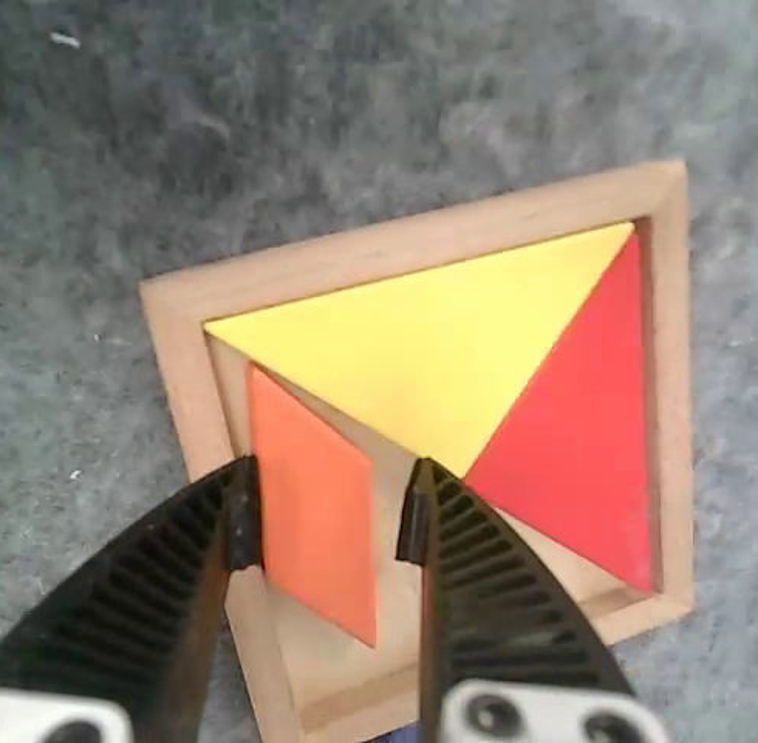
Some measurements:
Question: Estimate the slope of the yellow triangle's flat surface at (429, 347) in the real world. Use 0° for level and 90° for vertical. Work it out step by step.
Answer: Normal (right, down, forward): (0.38, 0.25, -0.89)
Up: (0.39, 0.26, -0.88)
Result: 1 deg

